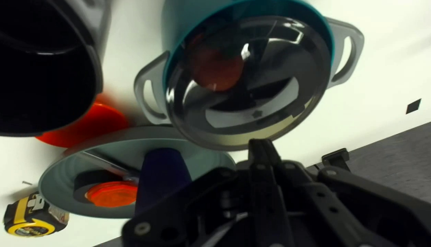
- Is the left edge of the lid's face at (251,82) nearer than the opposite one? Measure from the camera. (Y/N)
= Y
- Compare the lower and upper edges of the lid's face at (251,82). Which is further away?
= lower
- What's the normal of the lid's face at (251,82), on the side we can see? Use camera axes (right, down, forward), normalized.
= [0.13, 0.73, -0.67]
